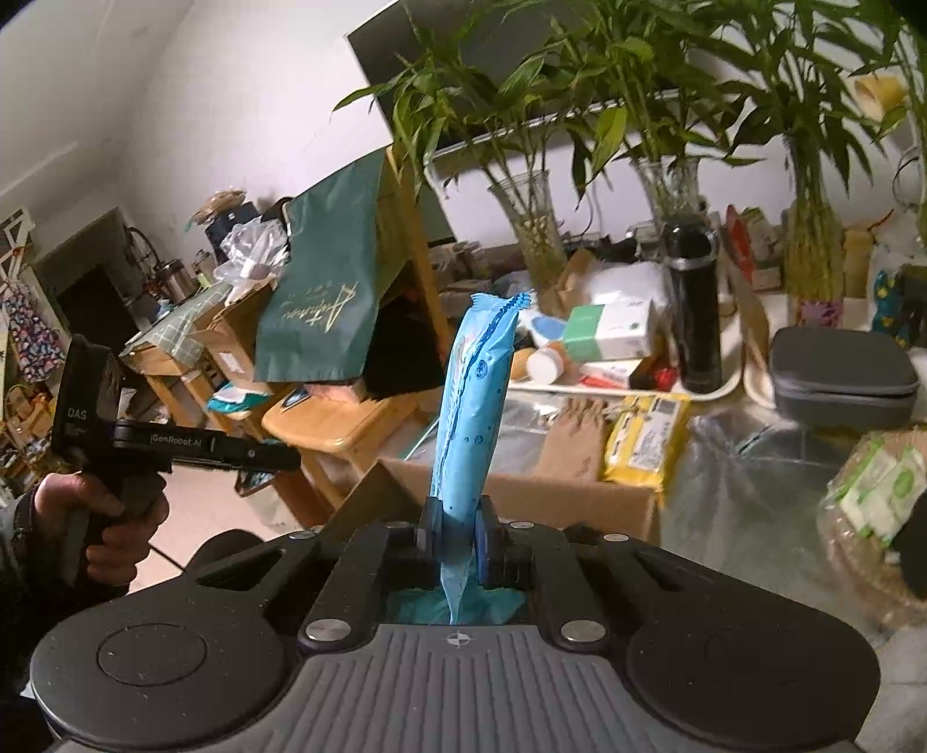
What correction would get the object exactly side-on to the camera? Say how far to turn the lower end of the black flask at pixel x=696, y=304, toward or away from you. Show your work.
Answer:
Ends: lower x=699, y=393; upper x=686, y=215
Axis, upper to lower (right, down, forward): x=0.34, y=0.78, z=0.52
Result: Turn it 30° toward me.
